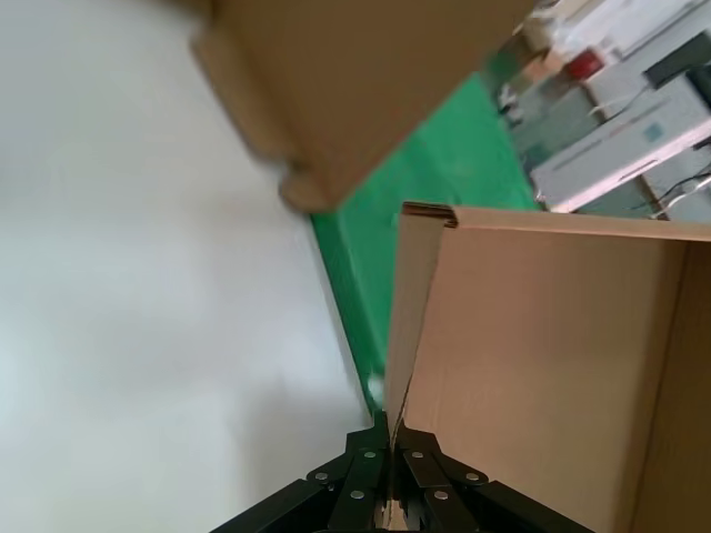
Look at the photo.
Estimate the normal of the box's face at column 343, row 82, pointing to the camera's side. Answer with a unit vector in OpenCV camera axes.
x=-0.64, y=0.23, z=-0.73
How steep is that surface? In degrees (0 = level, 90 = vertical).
89 deg
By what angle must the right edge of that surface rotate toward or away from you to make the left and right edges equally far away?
turn it away from me by 42 deg
